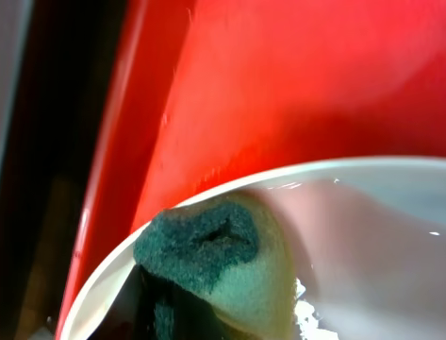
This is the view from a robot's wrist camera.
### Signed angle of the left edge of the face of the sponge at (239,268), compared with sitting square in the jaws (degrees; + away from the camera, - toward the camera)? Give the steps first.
Normal (right, down, forward): (0.56, -0.06, -0.83)
Line between the fingertips: (0.98, 0.01, 0.19)
Result: -23

